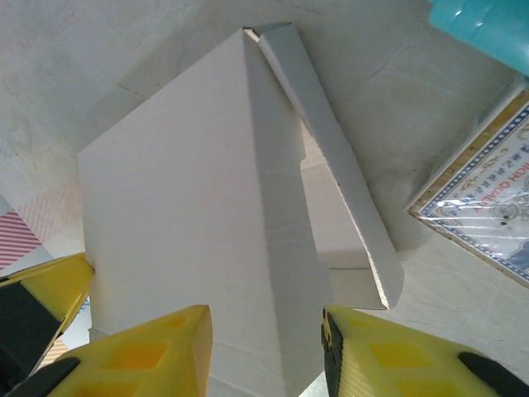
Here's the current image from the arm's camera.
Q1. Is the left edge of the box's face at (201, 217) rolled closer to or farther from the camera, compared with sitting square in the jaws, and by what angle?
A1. 43° farther from the camera

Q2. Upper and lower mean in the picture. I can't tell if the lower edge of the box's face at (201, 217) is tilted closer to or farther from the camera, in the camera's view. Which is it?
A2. Farther from the camera

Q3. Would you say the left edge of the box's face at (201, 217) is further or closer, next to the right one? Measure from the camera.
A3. Further

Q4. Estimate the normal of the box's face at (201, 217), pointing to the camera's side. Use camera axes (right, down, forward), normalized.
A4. [-0.68, 0.09, -0.72]

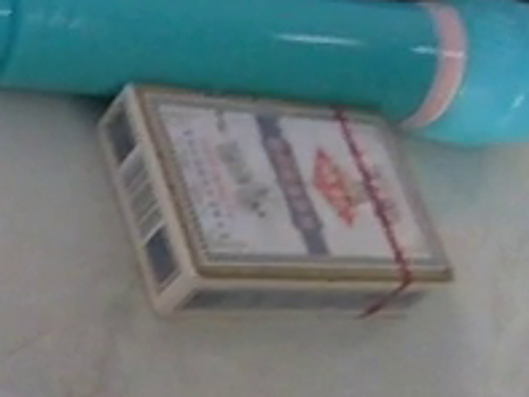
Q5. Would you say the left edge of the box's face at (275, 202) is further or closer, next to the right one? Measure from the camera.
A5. Closer

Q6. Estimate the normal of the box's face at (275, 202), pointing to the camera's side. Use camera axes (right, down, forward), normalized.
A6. [0.53, -0.59, -0.62]

